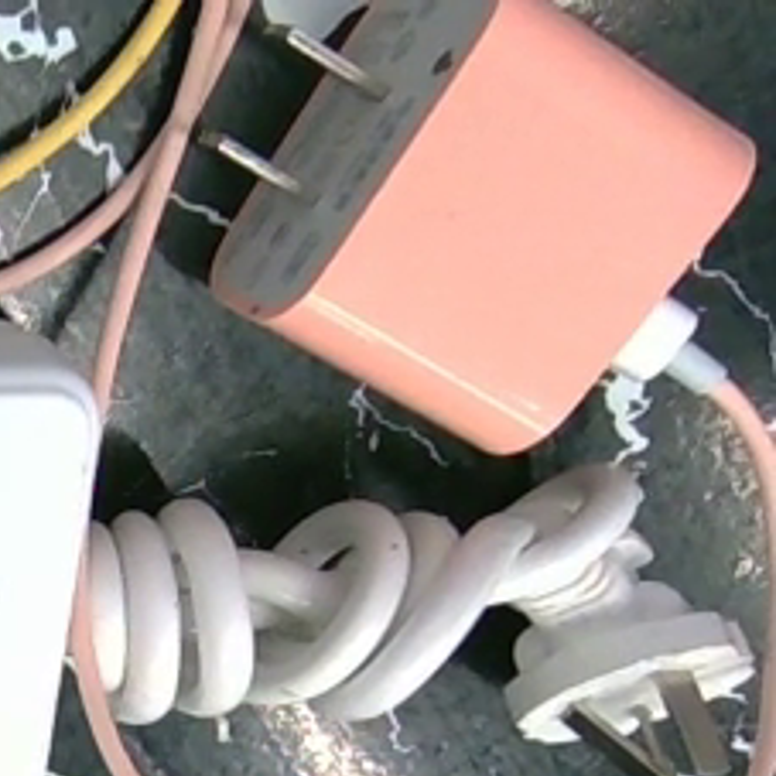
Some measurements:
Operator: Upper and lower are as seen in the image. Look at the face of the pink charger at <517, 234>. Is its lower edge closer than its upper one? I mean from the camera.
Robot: No.
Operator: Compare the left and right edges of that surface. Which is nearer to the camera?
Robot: Left.
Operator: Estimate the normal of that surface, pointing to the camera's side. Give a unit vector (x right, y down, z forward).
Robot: [0.48, 0.29, -0.83]
